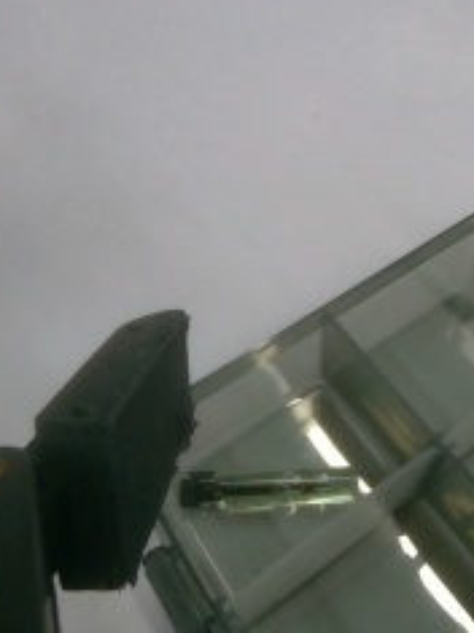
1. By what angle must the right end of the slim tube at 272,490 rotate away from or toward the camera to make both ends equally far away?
Turn it away from the camera by 1 degree
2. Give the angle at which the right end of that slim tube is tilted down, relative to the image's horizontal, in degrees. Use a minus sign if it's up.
-3
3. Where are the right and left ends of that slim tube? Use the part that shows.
364,486 and 179,495
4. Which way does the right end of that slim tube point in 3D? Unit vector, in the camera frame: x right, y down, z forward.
[1.00, -0.03, -0.07]
